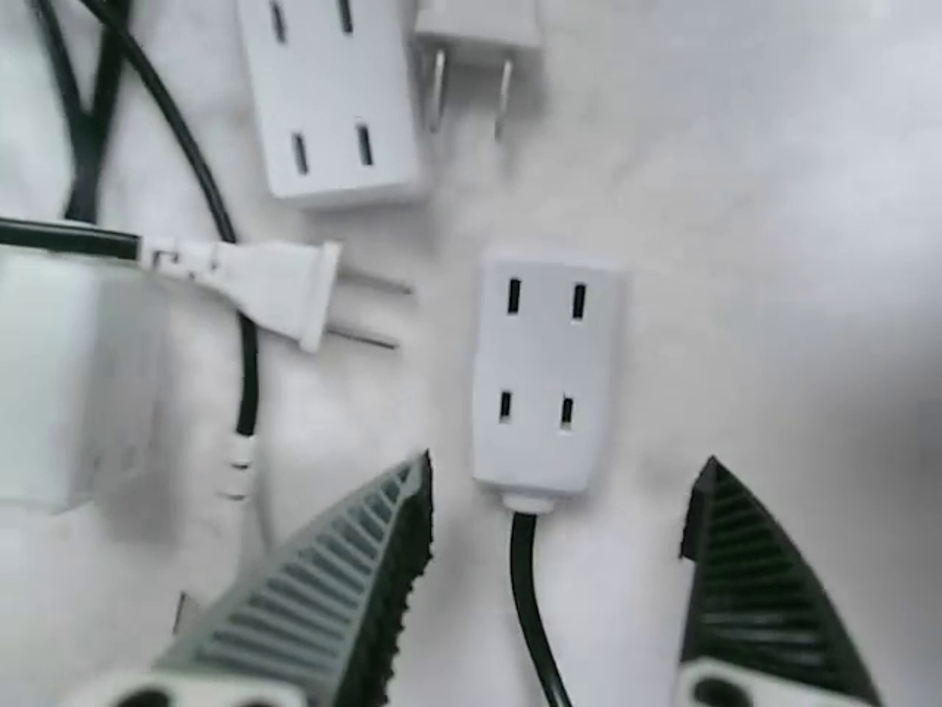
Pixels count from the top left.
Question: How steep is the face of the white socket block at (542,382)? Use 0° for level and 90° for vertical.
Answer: 5°

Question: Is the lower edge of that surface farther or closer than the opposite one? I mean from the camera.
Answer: Farther

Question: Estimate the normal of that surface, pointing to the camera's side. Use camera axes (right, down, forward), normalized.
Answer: (-0.06, 0.26, -0.96)

